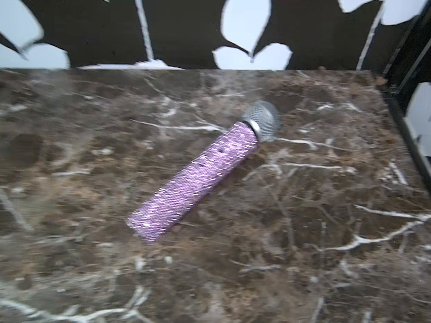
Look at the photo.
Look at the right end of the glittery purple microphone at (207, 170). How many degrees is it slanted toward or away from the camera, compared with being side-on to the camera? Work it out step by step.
Ends: right (274, 107); left (137, 235)
Axis, left to right (right, down, forward): (0.70, -0.61, 0.38)
Result: 22° away
